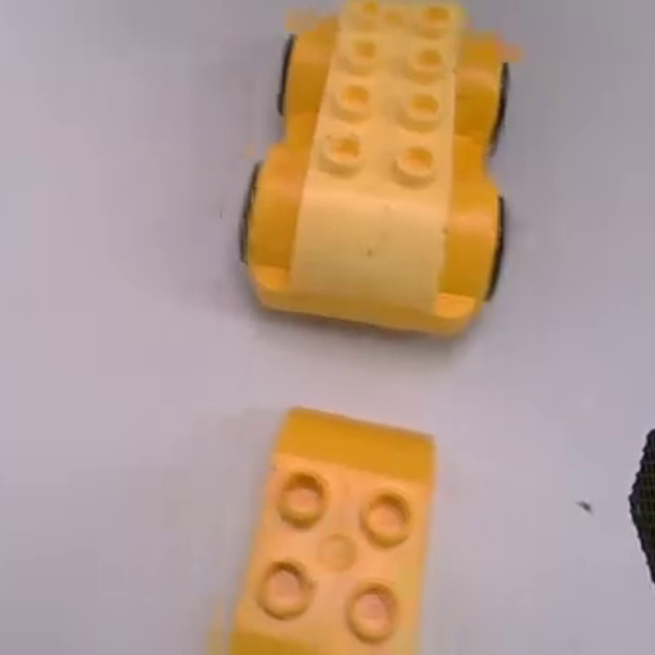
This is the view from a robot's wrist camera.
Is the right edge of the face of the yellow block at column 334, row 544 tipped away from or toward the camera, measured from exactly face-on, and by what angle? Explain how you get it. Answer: Normal (right, down, forward): [0.06, -0.43, -0.90]
Result: 4 deg away
